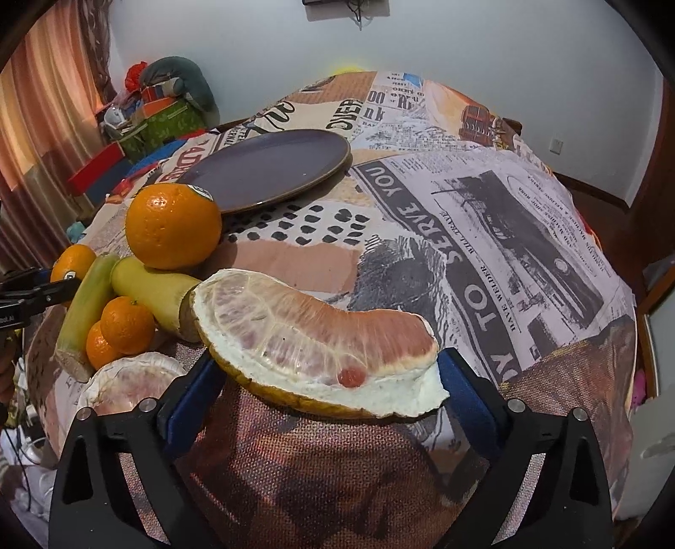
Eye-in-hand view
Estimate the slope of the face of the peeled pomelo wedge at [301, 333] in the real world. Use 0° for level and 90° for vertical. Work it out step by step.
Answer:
Normal (right, down, forward): x=0.20, y=-0.70, z=-0.69
Up: x=-0.09, y=-0.66, z=-0.75
Result: 17 deg
